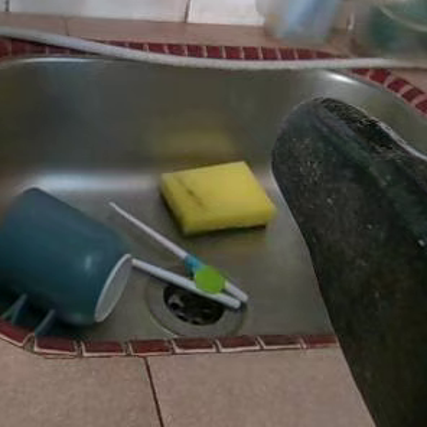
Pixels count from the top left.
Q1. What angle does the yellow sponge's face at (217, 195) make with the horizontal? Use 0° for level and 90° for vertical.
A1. 14 degrees.

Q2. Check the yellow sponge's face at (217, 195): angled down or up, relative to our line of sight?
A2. Up.

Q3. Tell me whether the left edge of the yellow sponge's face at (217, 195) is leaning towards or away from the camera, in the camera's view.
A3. Towards.

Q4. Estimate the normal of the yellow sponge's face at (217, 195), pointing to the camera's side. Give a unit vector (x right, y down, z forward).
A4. (0.20, -0.61, -0.76)

